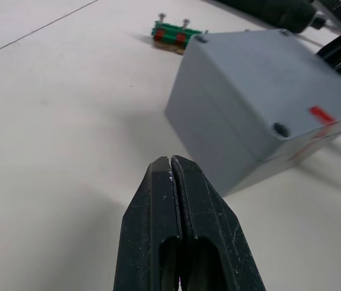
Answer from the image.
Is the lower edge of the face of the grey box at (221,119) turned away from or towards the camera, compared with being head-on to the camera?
away

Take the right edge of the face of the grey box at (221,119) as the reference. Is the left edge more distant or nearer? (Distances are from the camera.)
more distant

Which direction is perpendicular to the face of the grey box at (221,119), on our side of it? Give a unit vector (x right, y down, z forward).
[-0.83, 0.20, -0.53]

